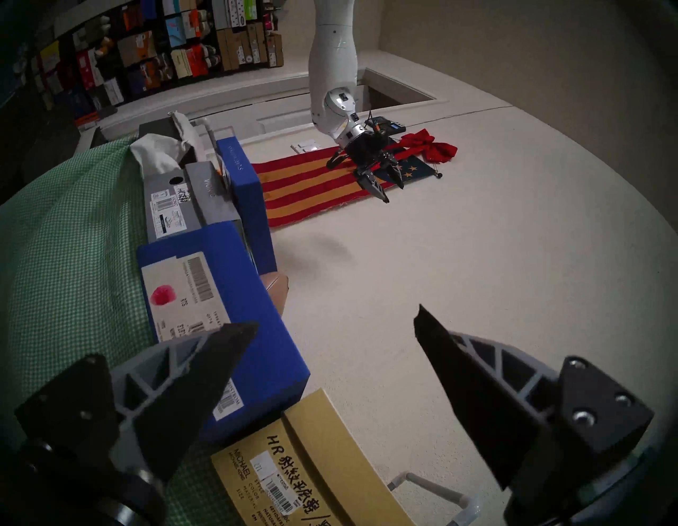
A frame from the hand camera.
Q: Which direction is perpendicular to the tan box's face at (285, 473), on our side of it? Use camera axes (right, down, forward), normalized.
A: (0.15, -0.57, -0.81)
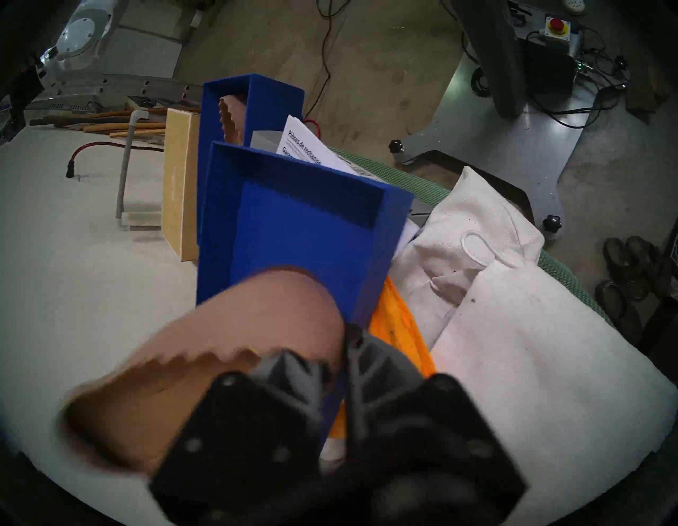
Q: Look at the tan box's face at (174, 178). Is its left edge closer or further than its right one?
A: further
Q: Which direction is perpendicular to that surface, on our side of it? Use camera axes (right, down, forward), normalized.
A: (-0.63, 0.15, -0.76)
